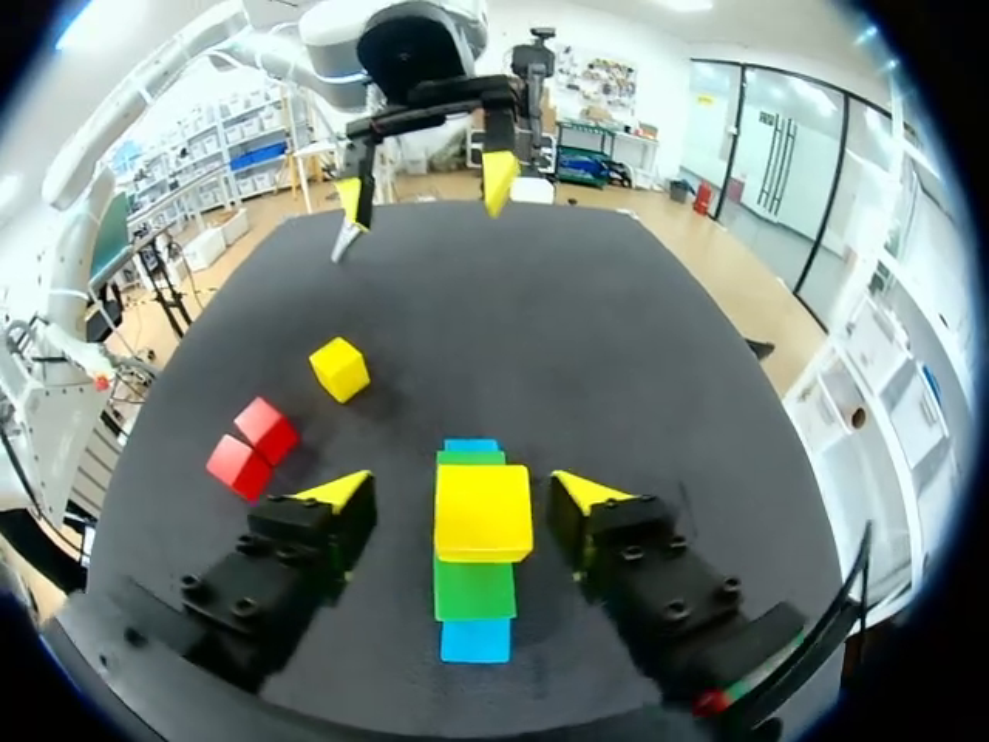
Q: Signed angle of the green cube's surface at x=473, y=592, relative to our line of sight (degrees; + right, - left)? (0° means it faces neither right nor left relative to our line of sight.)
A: 1
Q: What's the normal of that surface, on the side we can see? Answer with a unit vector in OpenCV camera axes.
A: (0.06, -0.64, -0.76)
